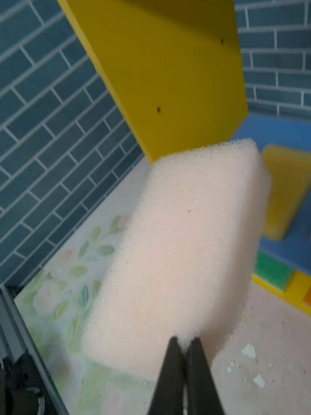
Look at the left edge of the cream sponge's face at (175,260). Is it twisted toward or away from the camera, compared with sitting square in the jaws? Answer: Away
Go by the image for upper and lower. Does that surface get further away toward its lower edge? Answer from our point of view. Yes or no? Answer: No
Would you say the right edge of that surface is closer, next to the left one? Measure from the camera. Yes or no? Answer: Yes
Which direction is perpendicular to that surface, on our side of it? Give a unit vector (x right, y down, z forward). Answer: [-0.59, -0.52, -0.62]
